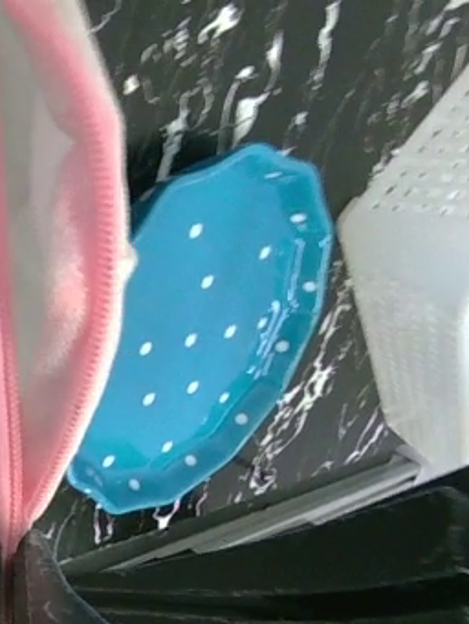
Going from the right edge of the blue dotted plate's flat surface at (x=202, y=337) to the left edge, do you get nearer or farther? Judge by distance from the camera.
Nearer.
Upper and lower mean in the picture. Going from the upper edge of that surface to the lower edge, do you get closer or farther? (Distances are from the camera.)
Farther.
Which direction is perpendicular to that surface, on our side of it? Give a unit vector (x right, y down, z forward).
[0.75, 0.39, -0.53]
